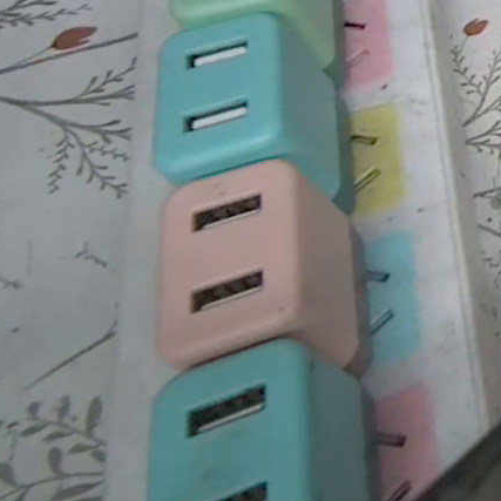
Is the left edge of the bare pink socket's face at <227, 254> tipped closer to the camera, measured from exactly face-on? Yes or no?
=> No
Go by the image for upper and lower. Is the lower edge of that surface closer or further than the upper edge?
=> Closer
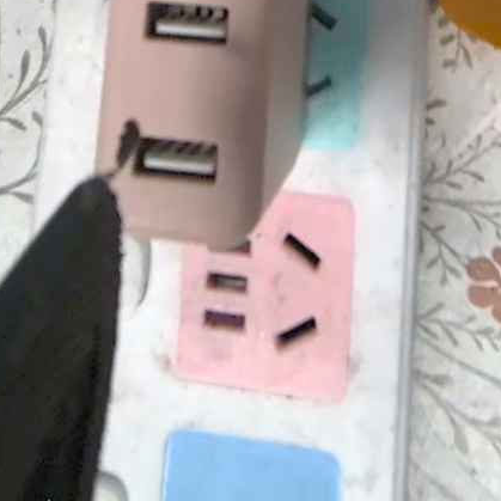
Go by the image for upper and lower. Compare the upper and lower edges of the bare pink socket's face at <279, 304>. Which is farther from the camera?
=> Lower
